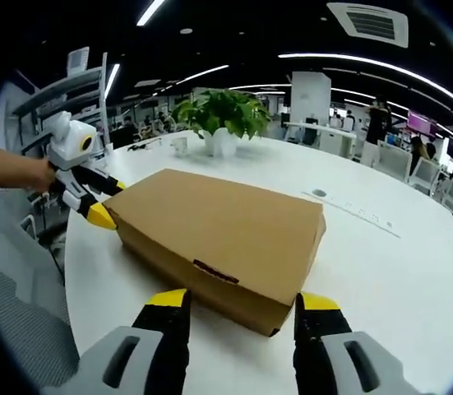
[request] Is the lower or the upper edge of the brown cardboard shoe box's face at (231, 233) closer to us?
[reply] the lower edge
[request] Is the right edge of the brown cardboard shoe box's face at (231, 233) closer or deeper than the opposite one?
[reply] closer
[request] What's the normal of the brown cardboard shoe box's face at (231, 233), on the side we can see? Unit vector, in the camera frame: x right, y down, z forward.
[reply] (-0.11, -0.87, -0.48)
